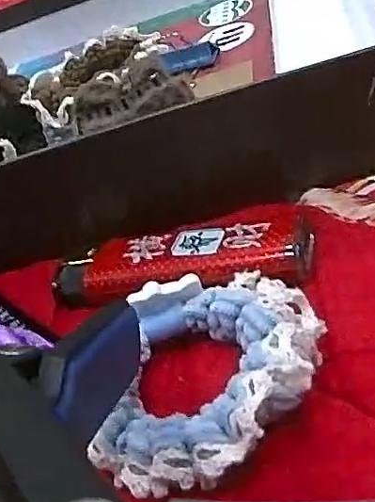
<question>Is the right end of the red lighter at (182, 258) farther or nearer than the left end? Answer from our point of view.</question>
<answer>Nearer.</answer>
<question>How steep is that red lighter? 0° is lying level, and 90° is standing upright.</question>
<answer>0°.</answer>
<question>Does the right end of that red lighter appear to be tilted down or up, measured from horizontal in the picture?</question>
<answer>Up.</answer>
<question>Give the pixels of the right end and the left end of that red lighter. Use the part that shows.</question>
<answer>(312, 231) and (51, 283)</answer>
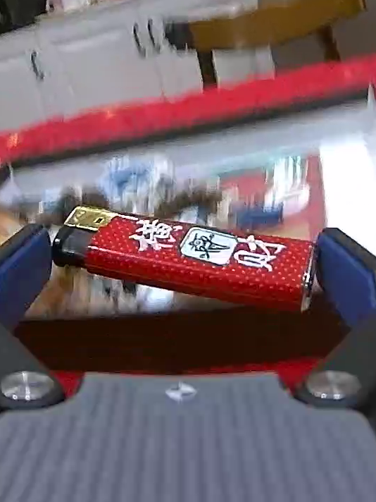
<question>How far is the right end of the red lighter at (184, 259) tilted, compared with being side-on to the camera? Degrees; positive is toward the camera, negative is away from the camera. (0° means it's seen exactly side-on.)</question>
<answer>7</answer>
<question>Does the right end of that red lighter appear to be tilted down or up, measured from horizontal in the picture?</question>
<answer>Down.</answer>
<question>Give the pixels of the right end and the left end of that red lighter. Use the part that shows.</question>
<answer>(313, 280) and (56, 232)</answer>
